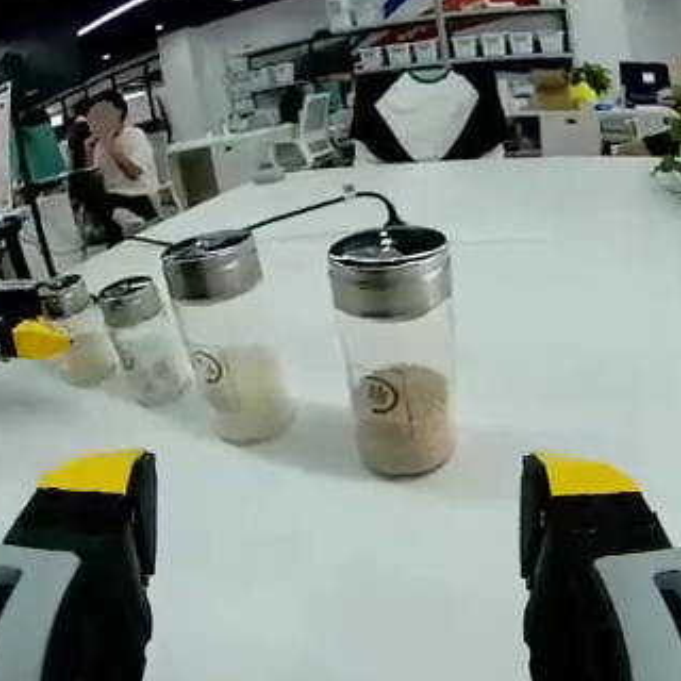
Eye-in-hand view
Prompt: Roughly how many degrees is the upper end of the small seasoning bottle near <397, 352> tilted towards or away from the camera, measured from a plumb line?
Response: 1 deg away from the camera

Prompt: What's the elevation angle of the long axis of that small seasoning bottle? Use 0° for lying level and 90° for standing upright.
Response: 89 deg

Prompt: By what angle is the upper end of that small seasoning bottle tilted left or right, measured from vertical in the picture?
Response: 5 deg left

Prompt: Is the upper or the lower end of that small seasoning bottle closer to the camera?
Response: the upper end

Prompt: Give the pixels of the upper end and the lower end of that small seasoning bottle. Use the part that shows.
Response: <384, 228> and <406, 475>

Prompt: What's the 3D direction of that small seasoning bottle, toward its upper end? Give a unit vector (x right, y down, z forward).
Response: (-0.13, -0.87, -0.48)

